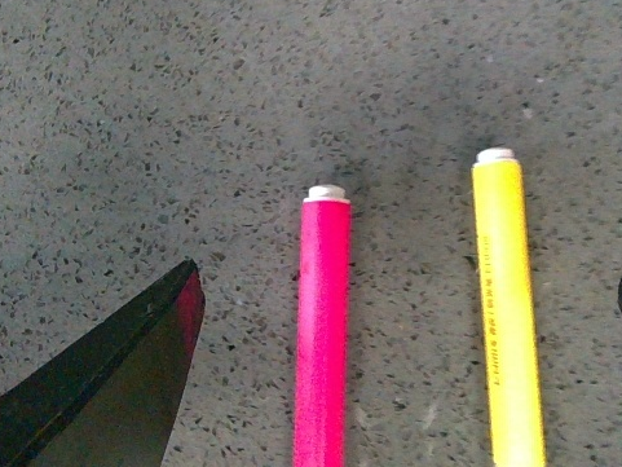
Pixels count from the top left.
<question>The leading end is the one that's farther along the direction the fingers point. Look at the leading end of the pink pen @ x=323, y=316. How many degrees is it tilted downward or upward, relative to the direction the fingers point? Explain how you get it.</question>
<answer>Ends: upper x=328, y=185; lower x=318, y=466
Axis, lower to upper (right, down, forward): [0.04, -1.00, 0.02]
Fingers: [0.08, -0.61, 0.79]
Result: Up by 51°</answer>
